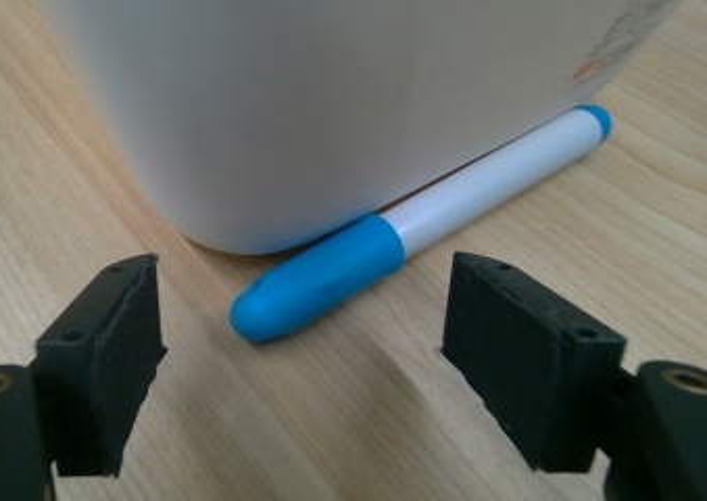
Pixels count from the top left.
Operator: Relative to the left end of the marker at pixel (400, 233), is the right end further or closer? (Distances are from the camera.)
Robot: further
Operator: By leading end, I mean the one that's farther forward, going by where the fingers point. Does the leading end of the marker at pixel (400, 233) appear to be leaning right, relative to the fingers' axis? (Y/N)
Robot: Y
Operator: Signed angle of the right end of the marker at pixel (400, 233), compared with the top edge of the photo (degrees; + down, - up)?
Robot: -29
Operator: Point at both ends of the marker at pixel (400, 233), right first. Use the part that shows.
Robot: (609, 116) and (233, 327)
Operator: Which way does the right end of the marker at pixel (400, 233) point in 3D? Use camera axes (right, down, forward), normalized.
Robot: x=0.79, y=-0.44, z=0.43
